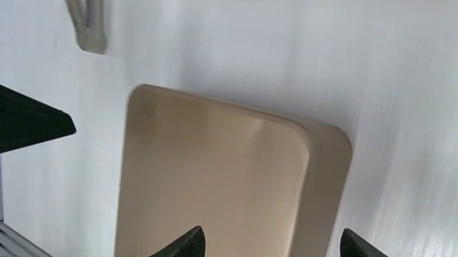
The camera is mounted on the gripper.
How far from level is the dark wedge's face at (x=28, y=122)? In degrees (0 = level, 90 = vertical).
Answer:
70 deg
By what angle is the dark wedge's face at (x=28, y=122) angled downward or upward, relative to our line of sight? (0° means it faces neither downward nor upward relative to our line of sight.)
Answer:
down by 1 deg
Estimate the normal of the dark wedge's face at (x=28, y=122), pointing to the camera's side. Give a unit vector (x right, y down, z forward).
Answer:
[0.50, 0.02, -0.87]
